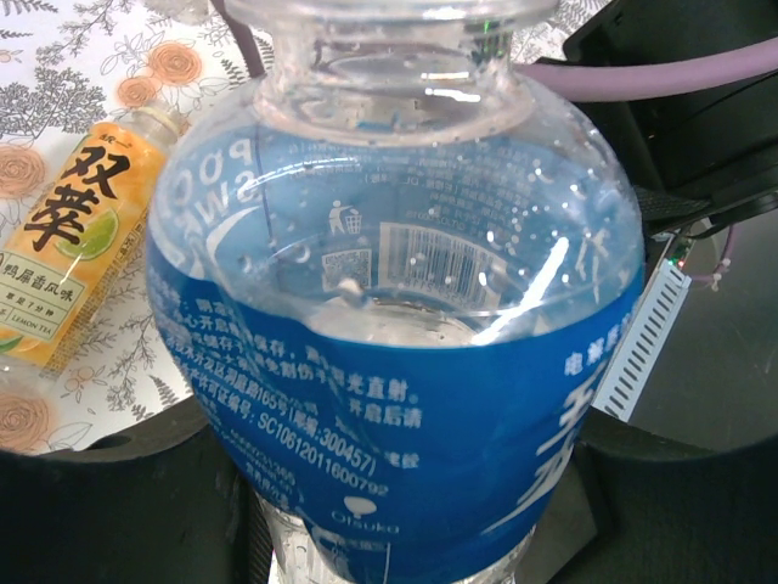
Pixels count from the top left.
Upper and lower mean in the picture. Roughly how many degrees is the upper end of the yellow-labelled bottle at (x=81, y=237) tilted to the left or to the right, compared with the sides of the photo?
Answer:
Right by 24°.
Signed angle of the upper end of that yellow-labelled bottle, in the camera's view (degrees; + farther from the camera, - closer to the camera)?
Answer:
12
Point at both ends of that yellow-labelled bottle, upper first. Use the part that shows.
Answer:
(x=146, y=92) and (x=12, y=393)
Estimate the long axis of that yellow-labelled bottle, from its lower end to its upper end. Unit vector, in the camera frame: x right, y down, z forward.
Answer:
(0.23, -0.93, 0.27)
